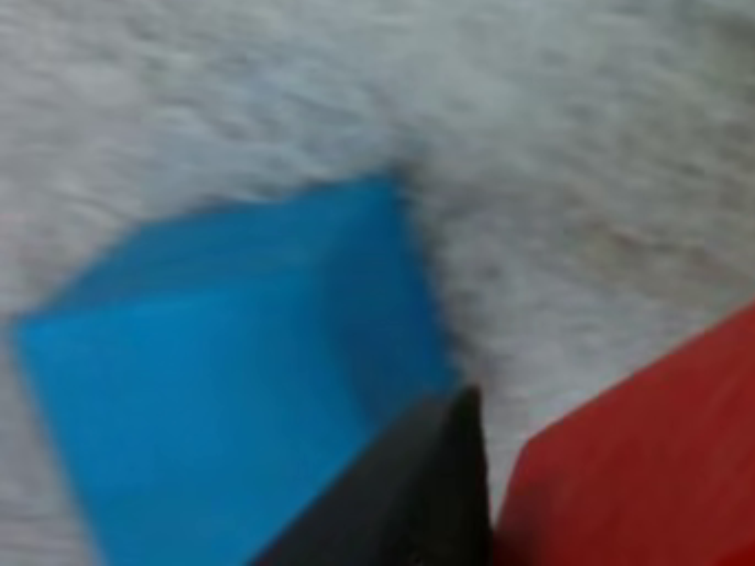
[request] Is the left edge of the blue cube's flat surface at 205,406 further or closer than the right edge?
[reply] further
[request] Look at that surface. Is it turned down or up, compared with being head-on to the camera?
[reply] down
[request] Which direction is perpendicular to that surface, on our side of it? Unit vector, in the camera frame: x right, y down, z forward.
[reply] x=-0.15, y=0.35, z=-0.93
